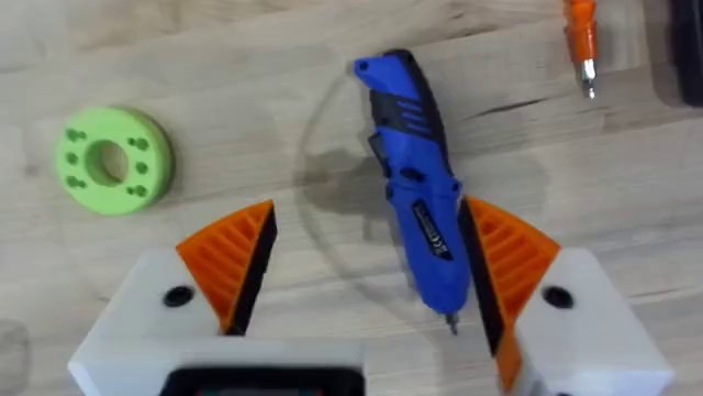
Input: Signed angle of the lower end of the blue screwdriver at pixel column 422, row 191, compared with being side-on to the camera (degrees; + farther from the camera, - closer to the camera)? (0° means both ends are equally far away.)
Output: 9
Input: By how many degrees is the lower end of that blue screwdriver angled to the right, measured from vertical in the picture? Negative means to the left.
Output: 12
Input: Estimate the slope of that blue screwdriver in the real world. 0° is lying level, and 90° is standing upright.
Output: 4 degrees
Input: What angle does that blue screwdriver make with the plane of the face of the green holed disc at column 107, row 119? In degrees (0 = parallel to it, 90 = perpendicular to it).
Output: 3 degrees
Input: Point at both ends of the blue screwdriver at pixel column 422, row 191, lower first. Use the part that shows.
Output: column 452, row 335 and column 392, row 49
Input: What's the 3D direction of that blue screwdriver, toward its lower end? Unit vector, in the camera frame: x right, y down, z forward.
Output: (0.22, 0.97, 0.13)
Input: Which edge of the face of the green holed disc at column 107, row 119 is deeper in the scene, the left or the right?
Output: Left
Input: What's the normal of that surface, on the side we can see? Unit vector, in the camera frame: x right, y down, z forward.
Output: (-0.08, 0.20, -0.98)
